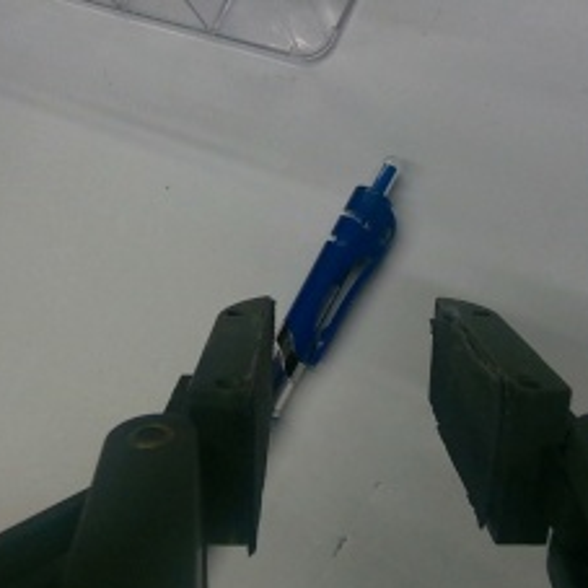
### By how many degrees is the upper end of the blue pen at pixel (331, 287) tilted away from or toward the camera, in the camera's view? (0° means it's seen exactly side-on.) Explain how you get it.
Ends: upper (399, 163); lower (264, 409)
Axis, lower to upper (right, down, forward): x=0.47, y=-0.88, z=-0.07
Result: toward the camera by 2 degrees

